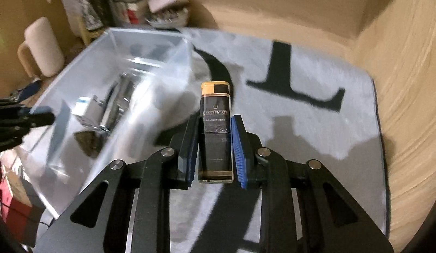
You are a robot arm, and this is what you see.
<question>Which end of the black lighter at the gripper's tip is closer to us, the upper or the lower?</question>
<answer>lower</answer>
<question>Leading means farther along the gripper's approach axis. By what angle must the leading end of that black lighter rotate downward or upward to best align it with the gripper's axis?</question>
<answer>turn it down by 45 degrees</answer>
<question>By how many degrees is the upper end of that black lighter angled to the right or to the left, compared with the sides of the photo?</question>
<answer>left by 1 degree</answer>
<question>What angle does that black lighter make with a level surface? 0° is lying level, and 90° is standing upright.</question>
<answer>16 degrees</answer>
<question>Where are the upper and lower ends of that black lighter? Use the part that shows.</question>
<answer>[215, 81] and [217, 183]</answer>
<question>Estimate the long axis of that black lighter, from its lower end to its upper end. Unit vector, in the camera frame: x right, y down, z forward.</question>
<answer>(-0.03, -0.97, 0.25)</answer>
